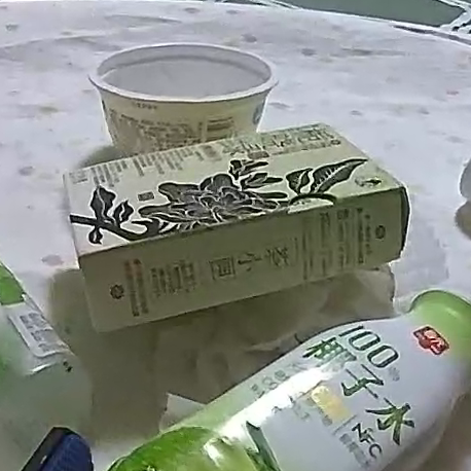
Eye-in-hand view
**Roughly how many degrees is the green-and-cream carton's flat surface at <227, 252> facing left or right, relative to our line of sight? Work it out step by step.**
Normal (right, down, forward): x=0.30, y=0.35, z=-0.89
Result: right by 18 deg

